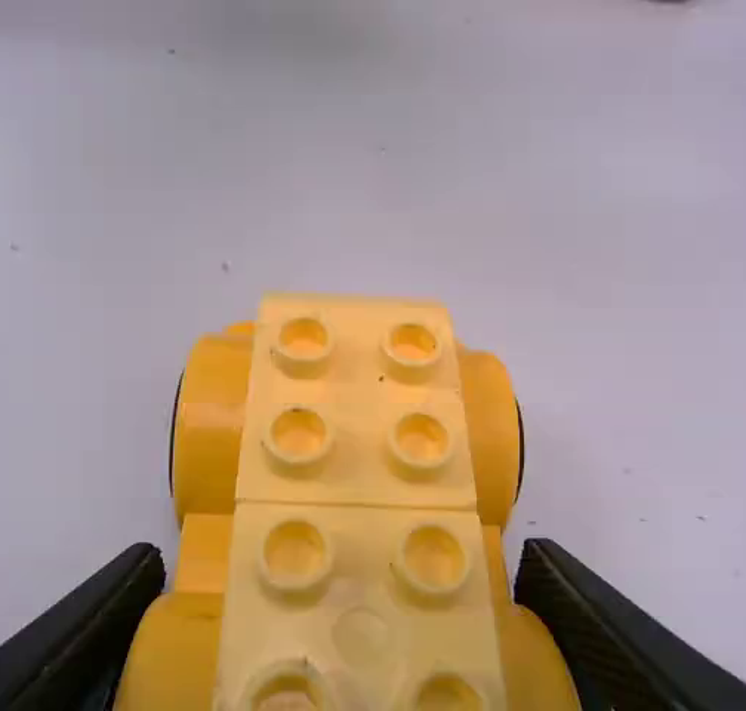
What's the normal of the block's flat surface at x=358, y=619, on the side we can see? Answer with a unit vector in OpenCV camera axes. (0.13, -0.62, -0.78)
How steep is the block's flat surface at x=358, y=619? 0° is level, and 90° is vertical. 2°.
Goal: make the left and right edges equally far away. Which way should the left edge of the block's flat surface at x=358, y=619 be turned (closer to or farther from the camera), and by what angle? Turn it farther from the camera by 7°.
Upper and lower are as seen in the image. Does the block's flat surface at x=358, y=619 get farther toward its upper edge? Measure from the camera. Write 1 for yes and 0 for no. 1
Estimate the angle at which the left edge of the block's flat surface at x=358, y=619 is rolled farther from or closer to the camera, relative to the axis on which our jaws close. Closer by 6°.
